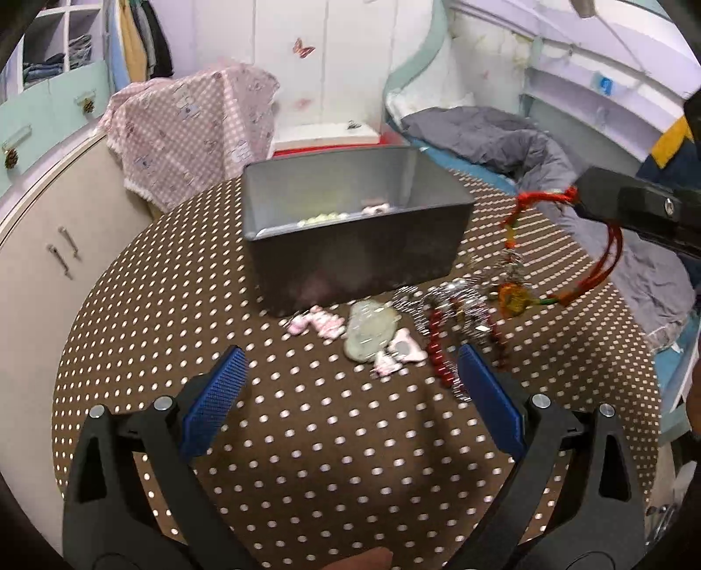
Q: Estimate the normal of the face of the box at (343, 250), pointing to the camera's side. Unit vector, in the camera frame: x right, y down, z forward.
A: x=0.32, y=0.73, z=-0.61
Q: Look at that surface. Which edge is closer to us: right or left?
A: left
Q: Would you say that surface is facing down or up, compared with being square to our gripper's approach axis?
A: down
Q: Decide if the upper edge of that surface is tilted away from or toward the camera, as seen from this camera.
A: toward
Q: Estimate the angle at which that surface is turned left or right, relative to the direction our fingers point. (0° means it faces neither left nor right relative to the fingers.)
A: right by 22°
